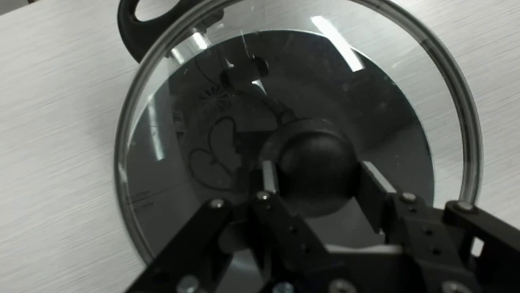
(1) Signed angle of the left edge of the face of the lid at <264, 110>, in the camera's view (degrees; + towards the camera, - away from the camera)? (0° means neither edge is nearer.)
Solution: 3
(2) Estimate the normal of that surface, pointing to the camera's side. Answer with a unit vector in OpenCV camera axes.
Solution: x=0.04, y=0.04, z=-1.00
